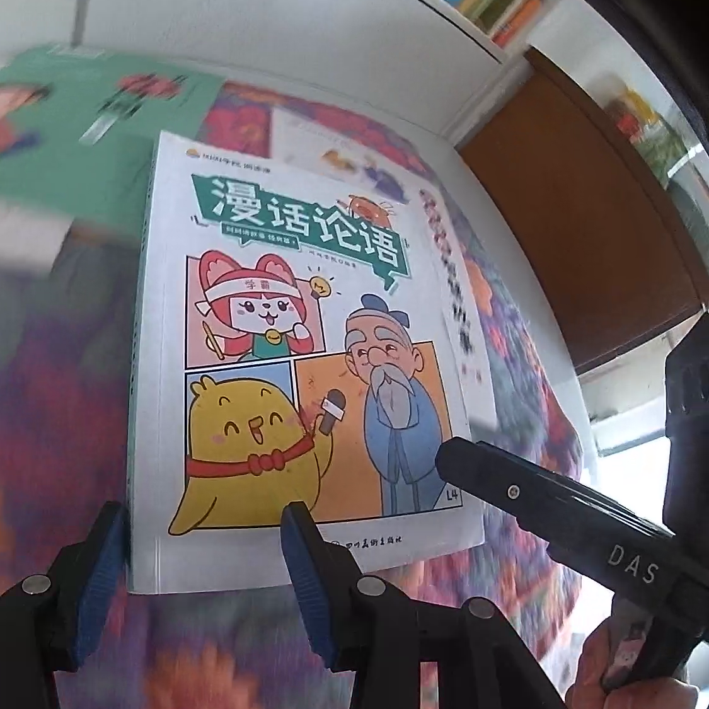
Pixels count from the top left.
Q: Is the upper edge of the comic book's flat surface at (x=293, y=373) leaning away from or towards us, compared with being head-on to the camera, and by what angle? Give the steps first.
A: Normal (right, down, forward): (0.56, -0.40, -0.72)
Result: 24° away from us
